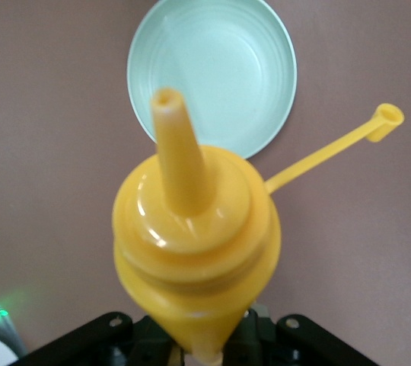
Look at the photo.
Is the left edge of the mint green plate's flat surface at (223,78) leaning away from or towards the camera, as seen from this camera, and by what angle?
away by 12°

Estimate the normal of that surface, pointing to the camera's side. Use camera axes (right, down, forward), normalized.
(-0.27, 0.24, -0.93)

